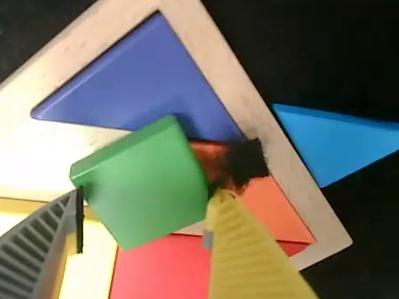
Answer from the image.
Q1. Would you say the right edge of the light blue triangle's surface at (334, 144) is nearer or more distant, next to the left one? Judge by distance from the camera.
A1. More distant

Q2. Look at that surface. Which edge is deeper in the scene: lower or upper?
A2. Lower

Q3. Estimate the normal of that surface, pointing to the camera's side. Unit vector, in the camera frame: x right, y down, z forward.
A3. [0.18, 0.52, -0.84]

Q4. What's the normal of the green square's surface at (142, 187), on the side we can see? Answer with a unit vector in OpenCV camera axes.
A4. [0.25, 0.47, -0.85]

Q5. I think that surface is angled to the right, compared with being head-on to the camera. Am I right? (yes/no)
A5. Yes

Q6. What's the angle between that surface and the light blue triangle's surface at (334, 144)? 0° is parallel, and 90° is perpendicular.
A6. 5°

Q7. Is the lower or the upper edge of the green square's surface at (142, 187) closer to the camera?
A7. Upper

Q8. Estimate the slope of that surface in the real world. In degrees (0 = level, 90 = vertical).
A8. 4°

